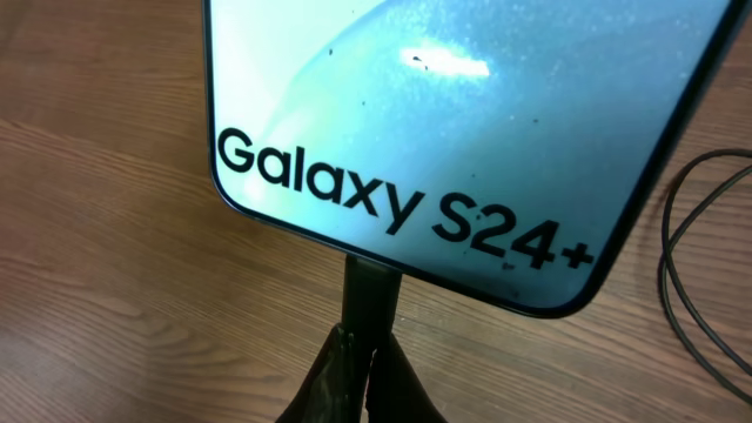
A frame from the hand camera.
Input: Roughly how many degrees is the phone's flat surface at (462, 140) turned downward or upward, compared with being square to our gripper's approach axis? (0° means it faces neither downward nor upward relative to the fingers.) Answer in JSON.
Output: {"direction": "up", "degrees": 1}
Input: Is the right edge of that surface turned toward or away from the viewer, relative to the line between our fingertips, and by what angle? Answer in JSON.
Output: {"direction": "toward", "degrees": 16}
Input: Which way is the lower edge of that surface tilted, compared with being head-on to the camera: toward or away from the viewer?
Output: away
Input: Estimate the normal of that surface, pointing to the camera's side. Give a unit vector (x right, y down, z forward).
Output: [-0.28, 0.39, -0.88]
